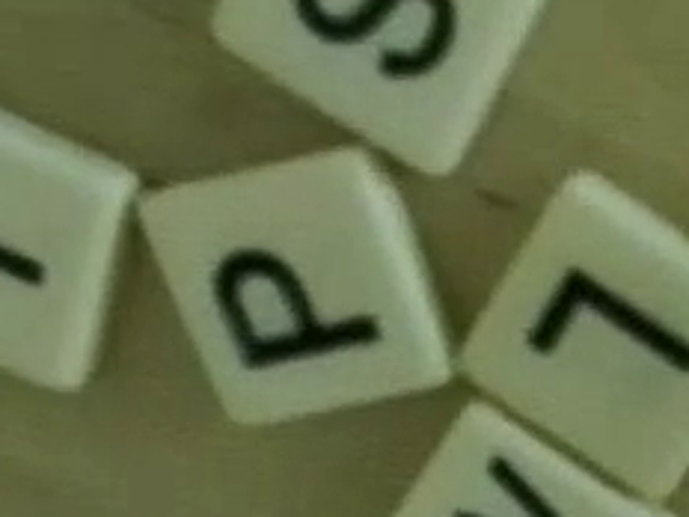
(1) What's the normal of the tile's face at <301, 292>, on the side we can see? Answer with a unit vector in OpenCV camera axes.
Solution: (-0.40, 0.24, -0.88)
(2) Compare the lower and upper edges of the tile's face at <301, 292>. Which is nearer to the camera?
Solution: the upper edge
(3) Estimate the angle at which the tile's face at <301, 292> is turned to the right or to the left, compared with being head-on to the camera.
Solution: 26 deg to the left
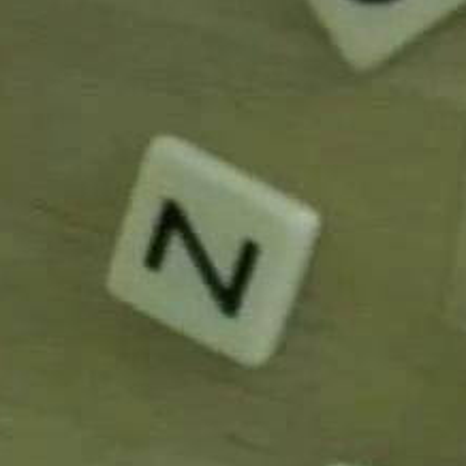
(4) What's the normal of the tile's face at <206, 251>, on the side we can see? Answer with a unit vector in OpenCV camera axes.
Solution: (-0.47, 0.12, -0.88)
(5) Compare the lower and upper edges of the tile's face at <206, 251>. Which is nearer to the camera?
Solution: the upper edge
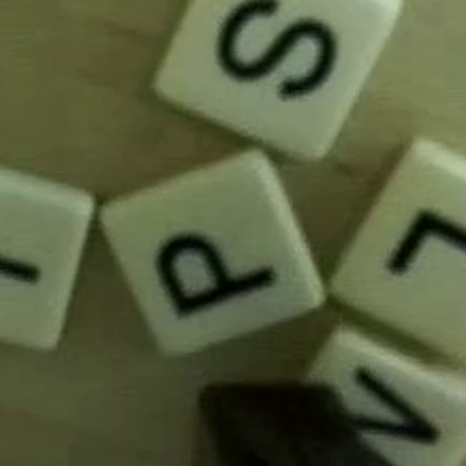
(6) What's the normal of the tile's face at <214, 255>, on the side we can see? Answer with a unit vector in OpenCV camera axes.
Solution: (-0.05, 0.36, -0.93)
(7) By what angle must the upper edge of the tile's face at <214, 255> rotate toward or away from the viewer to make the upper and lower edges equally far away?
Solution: turn it 22 deg away from the viewer
